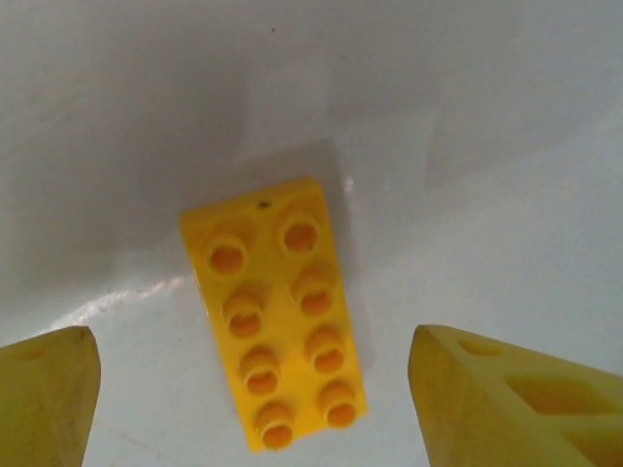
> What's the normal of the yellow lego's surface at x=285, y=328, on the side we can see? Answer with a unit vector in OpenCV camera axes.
(0.31, 0.37, -0.88)
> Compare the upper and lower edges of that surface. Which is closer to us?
upper
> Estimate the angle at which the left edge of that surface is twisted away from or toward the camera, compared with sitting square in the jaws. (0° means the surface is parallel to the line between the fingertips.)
toward by 11°
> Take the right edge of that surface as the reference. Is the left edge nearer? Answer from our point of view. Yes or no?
yes
